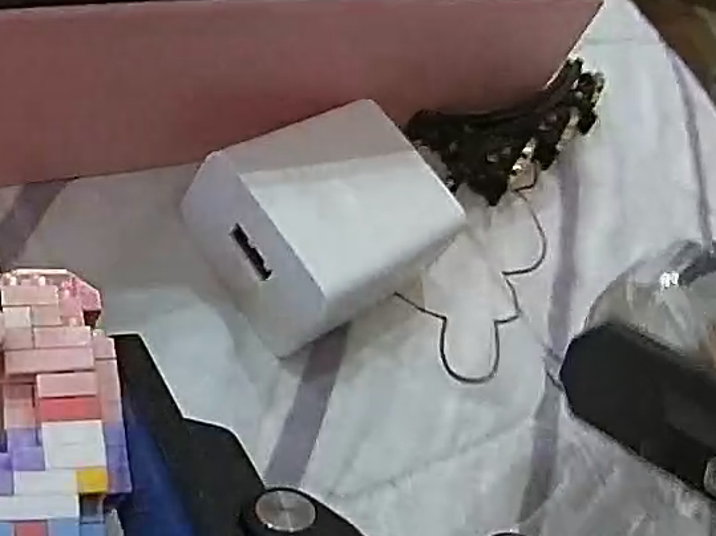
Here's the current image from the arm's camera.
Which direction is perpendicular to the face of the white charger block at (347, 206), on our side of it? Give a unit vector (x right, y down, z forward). (0.48, -0.54, -0.69)
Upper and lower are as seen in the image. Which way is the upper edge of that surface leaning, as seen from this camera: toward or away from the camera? Away from the camera.
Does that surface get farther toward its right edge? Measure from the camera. Yes.
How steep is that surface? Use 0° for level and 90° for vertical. 1 degree.
